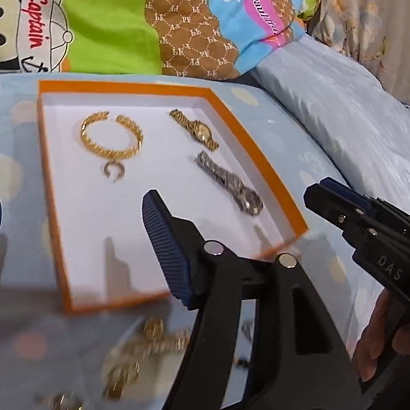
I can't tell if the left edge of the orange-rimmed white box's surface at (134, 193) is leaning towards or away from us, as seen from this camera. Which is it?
Towards.
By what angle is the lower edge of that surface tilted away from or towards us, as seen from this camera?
35 degrees towards.
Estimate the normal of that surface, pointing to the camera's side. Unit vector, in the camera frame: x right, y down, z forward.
(0.46, -0.53, -0.71)
